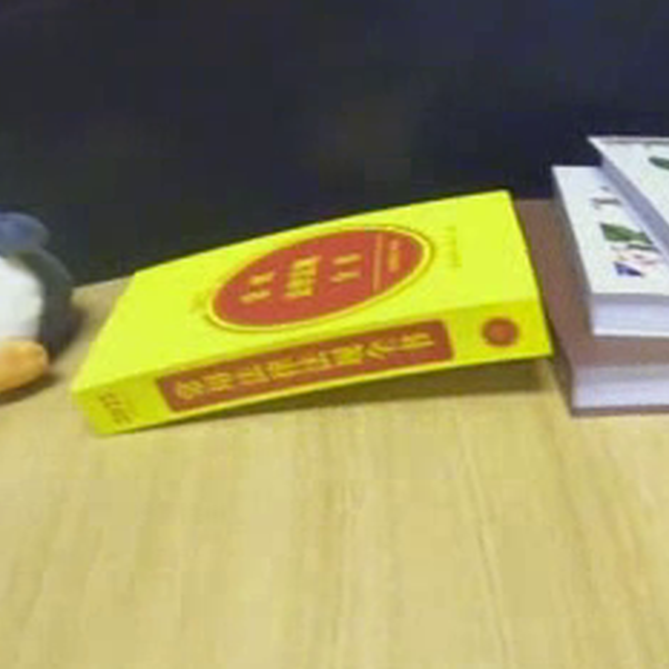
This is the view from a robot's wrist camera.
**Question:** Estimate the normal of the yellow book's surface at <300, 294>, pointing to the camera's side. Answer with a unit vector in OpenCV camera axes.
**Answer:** x=-0.31, y=-0.82, z=-0.47

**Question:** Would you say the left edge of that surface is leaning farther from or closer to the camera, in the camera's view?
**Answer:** farther from the camera

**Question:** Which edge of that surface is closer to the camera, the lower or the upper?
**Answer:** the lower edge

